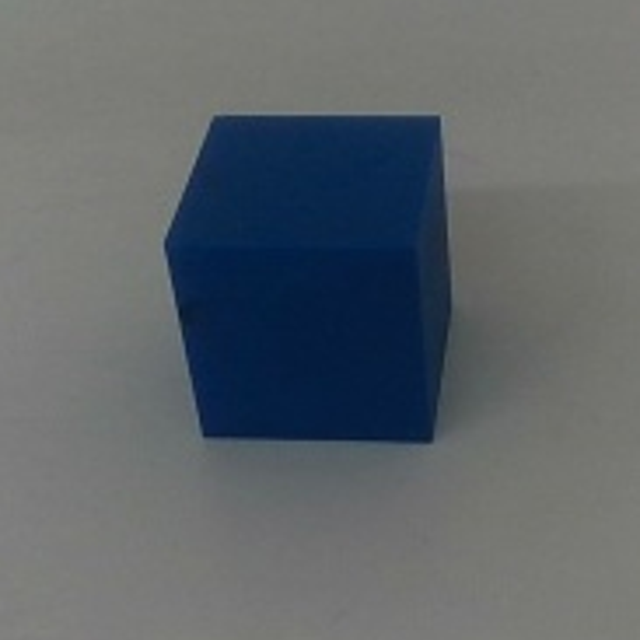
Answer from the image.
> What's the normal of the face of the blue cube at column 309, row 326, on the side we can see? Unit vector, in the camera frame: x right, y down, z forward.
x=-0.14, y=0.59, z=-0.79
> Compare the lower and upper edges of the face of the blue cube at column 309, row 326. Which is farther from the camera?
lower
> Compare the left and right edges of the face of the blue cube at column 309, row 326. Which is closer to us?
right
